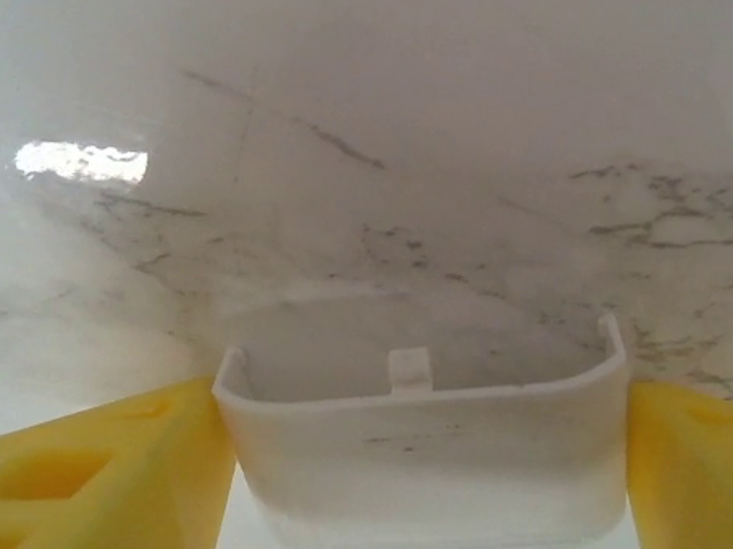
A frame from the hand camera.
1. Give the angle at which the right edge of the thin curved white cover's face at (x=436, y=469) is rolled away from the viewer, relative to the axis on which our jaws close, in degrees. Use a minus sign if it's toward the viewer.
1
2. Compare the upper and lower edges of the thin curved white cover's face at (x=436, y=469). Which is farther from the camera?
The lower edge
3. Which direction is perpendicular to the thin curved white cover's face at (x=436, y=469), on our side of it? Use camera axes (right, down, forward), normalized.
(-0.08, 0.54, -0.84)
